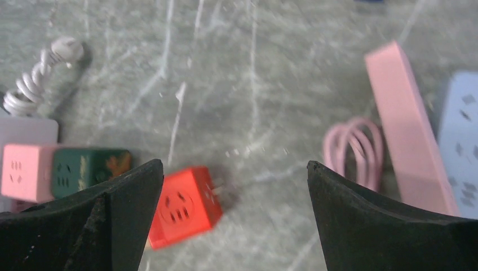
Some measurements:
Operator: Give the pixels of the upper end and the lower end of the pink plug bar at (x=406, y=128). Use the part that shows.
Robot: (x=384, y=45) and (x=430, y=217)
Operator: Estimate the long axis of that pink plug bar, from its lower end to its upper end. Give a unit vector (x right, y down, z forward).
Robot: x=-0.08, y=-0.96, z=0.26
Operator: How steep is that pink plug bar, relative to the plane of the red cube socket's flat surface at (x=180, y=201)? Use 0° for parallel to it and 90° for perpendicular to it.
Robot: 9°
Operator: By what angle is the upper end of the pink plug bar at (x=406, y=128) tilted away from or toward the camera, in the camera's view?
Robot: 12° away
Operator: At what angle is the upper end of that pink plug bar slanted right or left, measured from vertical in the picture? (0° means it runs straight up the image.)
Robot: 15° left
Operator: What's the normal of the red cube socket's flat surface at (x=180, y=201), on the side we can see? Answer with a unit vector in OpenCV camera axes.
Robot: x=-0.15, y=-0.10, z=-0.98
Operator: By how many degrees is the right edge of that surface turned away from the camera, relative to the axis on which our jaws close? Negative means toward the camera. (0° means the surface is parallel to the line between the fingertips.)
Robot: -7
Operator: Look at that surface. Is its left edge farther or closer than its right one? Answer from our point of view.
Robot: farther
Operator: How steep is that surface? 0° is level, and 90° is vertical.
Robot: 7°
